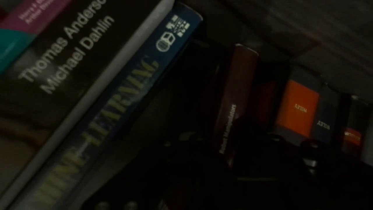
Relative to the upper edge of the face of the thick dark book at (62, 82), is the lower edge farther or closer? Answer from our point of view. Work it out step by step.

Normal (right, down, forward): x=0.24, y=-0.11, z=-0.97
Result: Closer

